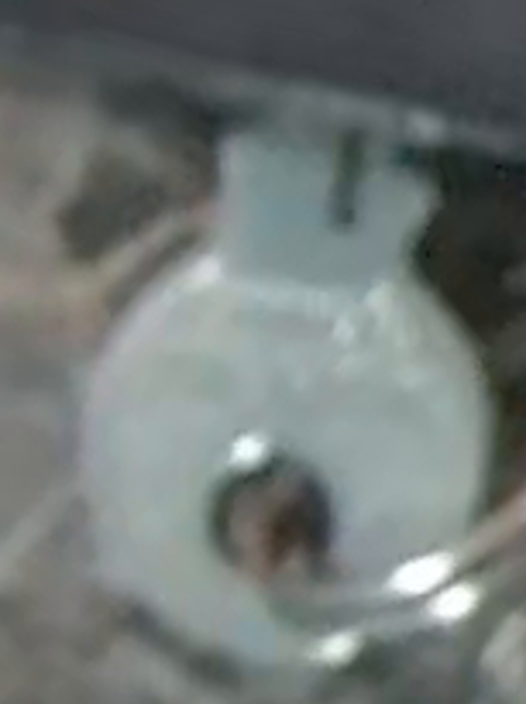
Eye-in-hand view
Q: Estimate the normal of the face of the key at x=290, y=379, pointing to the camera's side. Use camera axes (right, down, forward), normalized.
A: [-0.53, -0.12, -0.84]
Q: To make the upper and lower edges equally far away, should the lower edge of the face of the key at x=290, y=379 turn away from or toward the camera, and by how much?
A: Turn it 7 degrees away from the camera
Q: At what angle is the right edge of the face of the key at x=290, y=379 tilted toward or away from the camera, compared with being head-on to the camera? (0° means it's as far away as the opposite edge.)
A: 32 degrees toward the camera
